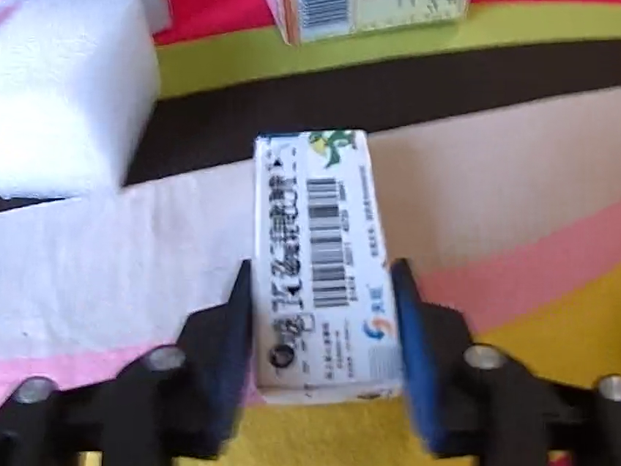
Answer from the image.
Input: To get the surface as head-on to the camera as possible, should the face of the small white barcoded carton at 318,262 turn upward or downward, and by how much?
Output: Turn it 25 degrees downward
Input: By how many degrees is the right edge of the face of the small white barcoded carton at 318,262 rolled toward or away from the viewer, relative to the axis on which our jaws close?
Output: 1 degree toward the viewer
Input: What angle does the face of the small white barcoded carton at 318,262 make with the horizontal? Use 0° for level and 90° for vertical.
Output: 5 degrees
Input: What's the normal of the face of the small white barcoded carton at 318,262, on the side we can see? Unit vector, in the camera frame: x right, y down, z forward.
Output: (-0.03, -0.48, -0.88)
